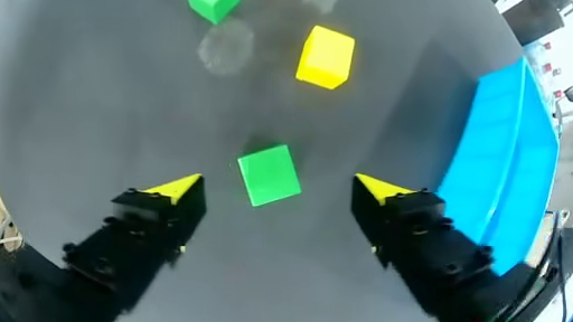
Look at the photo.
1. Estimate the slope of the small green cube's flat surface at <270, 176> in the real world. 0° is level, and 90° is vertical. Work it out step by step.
Normal (right, down, forward): (0.14, 0.11, -0.98)
Up: (0.14, 0.07, -0.99)
Result: 2°
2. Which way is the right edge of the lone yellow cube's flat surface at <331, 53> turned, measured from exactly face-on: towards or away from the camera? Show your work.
Normal (right, down, forward): (0.13, 0.10, -0.99)
Result: Away from the camera
